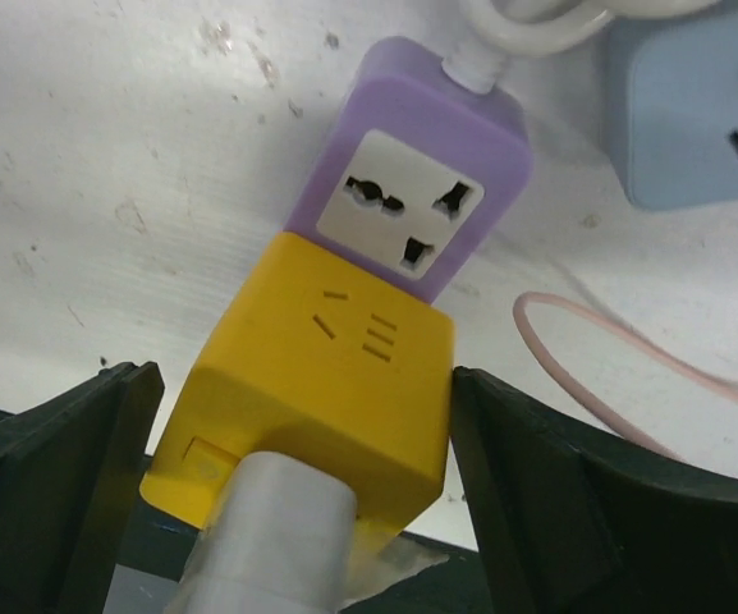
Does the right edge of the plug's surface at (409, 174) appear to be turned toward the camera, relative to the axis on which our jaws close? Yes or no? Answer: yes
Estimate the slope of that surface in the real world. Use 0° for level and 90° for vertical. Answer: 3°
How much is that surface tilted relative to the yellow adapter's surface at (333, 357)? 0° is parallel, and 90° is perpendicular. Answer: 85°
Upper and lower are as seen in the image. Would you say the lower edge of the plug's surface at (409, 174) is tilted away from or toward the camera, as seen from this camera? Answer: away from the camera
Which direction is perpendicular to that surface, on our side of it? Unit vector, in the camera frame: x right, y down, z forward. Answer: (-0.10, 0.57, -0.81)
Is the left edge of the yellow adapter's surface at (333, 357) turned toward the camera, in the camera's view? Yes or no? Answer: yes
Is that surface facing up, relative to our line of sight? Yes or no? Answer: yes
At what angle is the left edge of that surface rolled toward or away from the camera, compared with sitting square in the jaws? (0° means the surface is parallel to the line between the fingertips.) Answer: 22° toward the camera
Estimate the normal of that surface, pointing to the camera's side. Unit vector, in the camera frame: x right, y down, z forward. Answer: (0.45, -0.64, -0.62)
